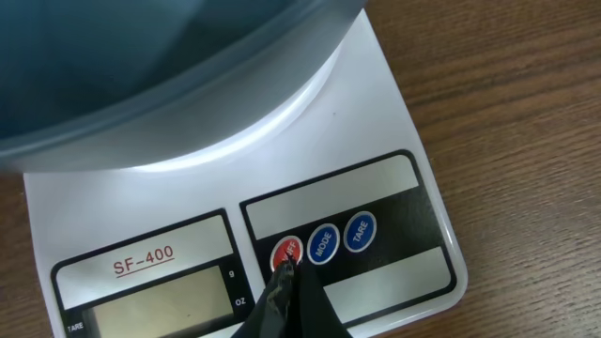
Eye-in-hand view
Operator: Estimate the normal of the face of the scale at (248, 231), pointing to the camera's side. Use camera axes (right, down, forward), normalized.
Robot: x=-0.01, y=-0.12, z=-0.99
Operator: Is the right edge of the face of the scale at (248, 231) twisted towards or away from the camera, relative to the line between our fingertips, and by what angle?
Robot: 0°
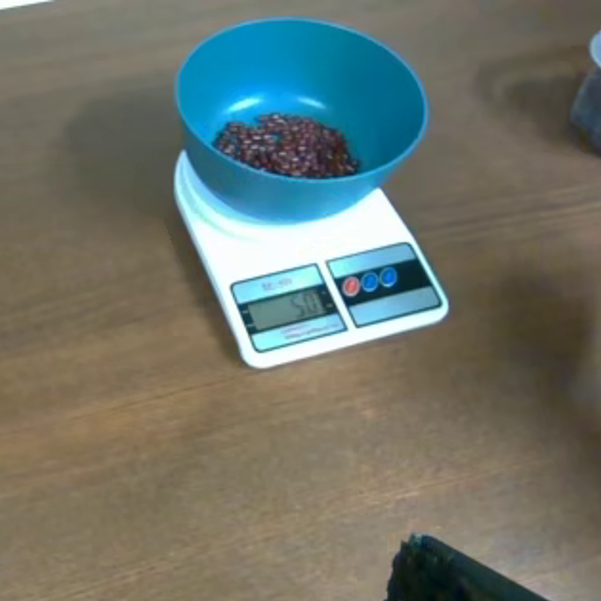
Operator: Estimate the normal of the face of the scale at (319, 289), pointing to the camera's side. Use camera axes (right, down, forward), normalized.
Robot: x=0.27, y=-0.48, z=-0.84
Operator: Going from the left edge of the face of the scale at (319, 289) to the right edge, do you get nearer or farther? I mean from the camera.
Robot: Farther
